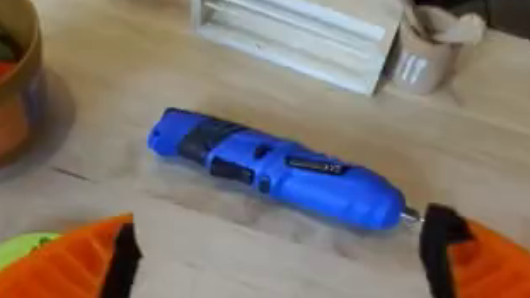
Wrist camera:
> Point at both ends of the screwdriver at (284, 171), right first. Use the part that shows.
(415, 224) and (153, 118)
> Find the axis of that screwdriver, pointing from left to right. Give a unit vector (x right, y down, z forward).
[0.91, 0.36, -0.20]
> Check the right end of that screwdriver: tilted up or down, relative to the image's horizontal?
Down.
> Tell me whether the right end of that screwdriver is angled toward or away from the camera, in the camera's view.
Toward.
